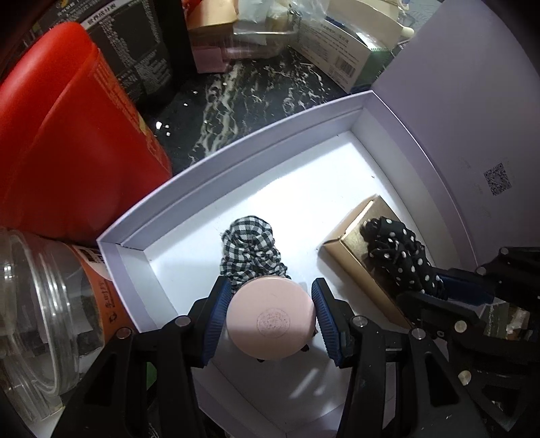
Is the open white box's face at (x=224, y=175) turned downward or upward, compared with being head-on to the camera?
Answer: down
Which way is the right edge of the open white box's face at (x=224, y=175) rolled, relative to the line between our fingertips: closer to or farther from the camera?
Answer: farther
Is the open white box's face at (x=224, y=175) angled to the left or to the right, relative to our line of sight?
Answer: right
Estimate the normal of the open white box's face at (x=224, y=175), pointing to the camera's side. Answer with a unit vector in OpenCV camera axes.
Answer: x=0.56, y=0.80, z=-0.21
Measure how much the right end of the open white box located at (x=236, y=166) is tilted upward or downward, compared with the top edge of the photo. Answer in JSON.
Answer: {"direction": "up", "degrees": 30}
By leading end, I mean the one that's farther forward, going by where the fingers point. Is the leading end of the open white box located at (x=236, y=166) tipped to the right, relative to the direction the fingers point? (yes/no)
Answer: yes
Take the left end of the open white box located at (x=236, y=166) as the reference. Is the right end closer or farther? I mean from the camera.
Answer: farther
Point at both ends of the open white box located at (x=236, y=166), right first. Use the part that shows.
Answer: (x=378, y=101) and (x=107, y=256)
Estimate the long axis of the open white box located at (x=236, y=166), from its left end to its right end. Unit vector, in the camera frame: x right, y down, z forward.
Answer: x=0.83, y=-0.53, z=0.16
